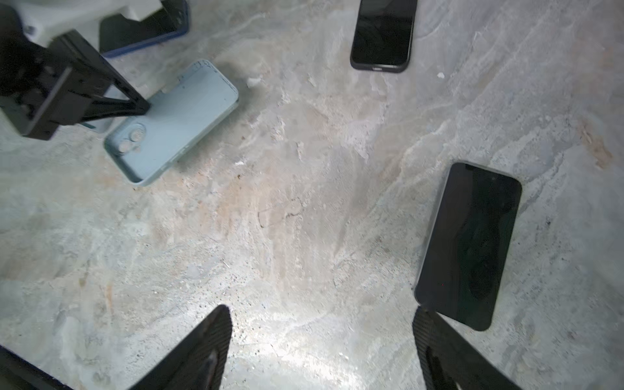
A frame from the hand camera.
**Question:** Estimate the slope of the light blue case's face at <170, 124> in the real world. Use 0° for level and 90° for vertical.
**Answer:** 7°

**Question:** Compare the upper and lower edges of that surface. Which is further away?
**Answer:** Upper

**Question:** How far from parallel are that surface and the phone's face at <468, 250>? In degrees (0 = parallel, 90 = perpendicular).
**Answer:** 9°

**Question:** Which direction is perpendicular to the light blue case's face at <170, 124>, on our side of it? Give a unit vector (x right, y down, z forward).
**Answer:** [-0.04, -0.20, -0.98]

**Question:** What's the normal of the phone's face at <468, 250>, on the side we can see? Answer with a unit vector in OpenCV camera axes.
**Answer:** [-0.20, -0.21, -0.96]

